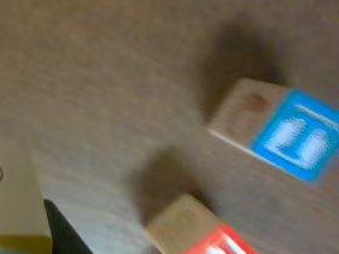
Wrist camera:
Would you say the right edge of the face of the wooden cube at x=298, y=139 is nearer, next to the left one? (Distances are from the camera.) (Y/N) N
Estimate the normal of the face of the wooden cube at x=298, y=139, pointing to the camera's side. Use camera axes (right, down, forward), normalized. [0.42, 0.27, -0.87]
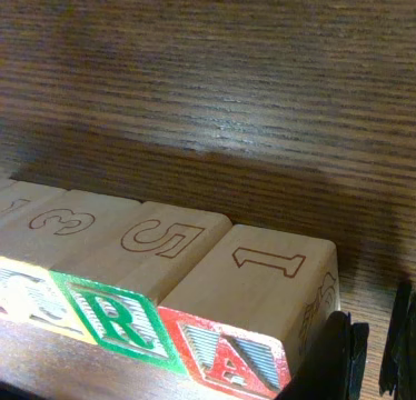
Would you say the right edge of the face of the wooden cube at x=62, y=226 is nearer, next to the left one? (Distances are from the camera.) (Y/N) Y
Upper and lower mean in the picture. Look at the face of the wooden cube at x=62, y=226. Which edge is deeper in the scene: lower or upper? The upper edge.
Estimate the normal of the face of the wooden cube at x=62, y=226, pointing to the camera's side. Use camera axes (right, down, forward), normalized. [-0.25, -0.83, -0.50]
